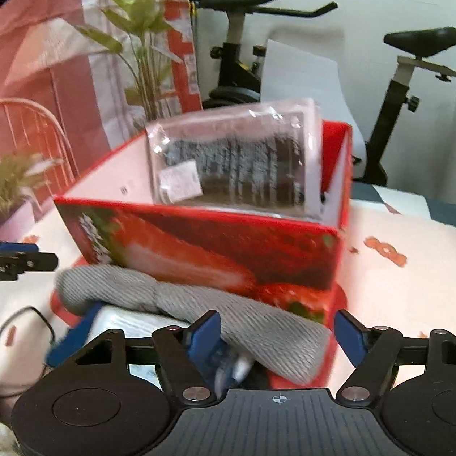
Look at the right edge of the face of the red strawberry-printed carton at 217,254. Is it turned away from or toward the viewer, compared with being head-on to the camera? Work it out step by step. Normal (right, down, forward): x=-0.38, y=0.62, z=-0.69
Result: toward the viewer
